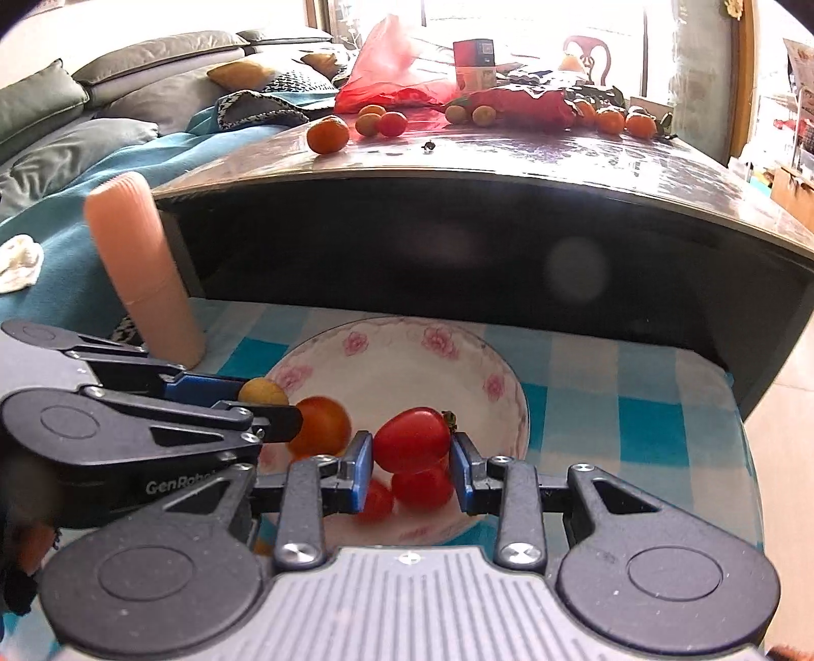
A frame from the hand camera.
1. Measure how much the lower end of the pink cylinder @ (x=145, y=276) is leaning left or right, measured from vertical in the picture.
23 deg right.
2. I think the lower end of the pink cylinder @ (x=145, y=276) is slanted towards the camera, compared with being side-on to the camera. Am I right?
No.
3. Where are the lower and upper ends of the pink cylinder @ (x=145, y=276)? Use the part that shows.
(x=190, y=369) and (x=110, y=180)
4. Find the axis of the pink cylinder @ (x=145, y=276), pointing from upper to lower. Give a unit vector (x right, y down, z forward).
x=0.04, y=0.77, z=0.64
